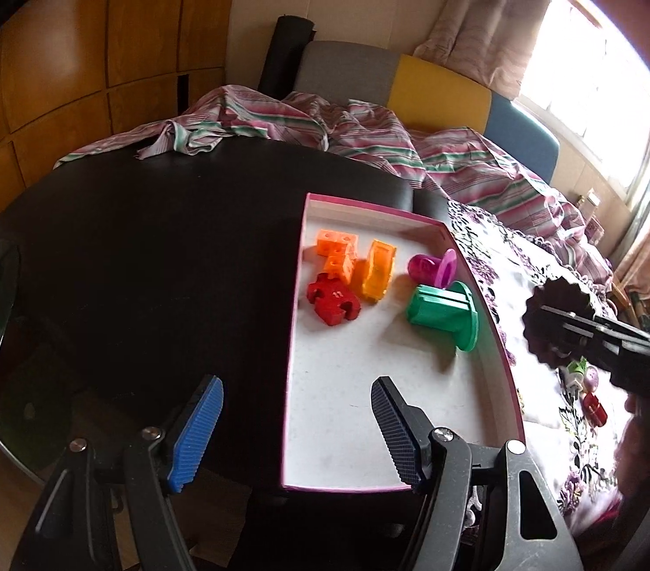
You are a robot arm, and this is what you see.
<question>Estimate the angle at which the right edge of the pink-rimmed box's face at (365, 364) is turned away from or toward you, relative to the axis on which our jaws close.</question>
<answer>5° away</answer>
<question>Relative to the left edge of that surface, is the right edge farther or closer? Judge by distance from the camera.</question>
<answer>farther</answer>
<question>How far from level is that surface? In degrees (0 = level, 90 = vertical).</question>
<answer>0°</answer>
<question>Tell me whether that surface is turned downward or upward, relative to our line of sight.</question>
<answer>up</answer>
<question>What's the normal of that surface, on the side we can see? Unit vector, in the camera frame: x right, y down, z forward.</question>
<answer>x=0.19, y=-0.68, z=-0.71</answer>
